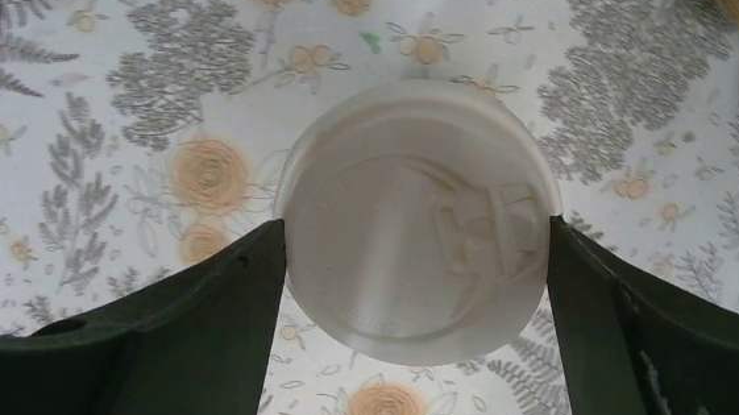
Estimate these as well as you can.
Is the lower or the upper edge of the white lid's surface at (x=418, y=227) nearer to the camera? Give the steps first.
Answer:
Normal (right, down, forward): (-0.10, 0.28, -0.95)
Result: upper
